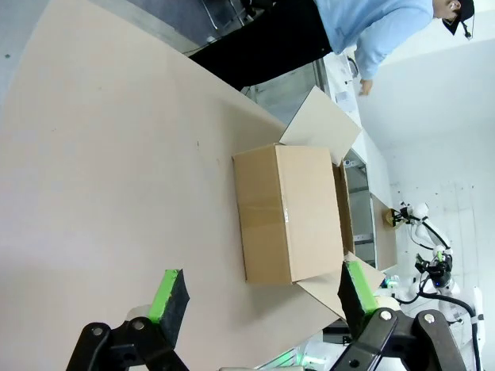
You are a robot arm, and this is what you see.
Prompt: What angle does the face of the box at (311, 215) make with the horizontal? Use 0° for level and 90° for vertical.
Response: 14°

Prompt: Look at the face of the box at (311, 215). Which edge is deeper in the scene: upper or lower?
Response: upper

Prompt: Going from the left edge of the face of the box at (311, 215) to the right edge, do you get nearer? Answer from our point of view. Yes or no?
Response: no

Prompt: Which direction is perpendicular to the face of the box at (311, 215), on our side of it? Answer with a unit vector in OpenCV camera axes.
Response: [0.63, -0.18, -0.76]

